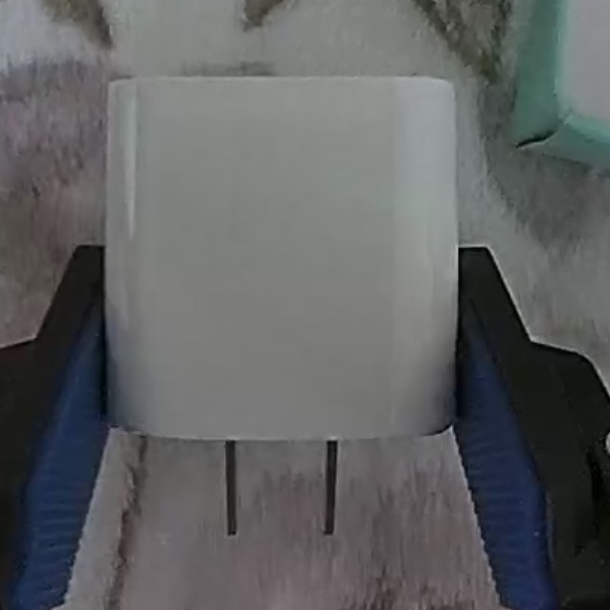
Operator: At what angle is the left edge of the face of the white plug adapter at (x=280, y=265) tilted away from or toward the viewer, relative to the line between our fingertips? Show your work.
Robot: Normal (right, down, forward): (0.01, 0.11, -0.99)
Line between the fingertips: (1.00, 0.00, 0.04)
Result: away by 2 deg
